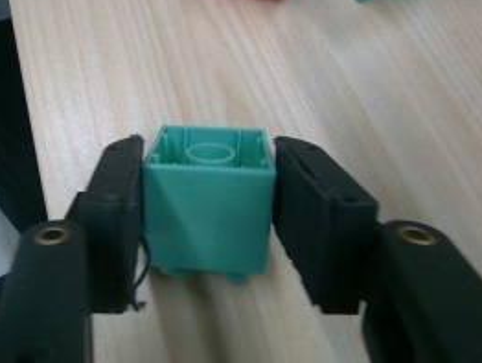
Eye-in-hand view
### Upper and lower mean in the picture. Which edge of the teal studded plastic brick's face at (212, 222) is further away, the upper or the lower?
The lower edge

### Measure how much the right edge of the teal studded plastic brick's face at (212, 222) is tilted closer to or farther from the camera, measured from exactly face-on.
0 degrees

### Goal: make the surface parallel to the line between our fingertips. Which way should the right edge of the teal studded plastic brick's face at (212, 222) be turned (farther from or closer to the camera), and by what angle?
Turn it 5 degrees farther from the camera

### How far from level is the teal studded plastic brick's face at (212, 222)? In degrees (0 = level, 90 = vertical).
34 degrees

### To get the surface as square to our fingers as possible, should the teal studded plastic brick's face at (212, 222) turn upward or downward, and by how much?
Turn it 6 degrees downward

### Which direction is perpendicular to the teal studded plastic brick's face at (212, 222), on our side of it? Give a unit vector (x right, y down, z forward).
x=0.07, y=0.29, z=-0.95

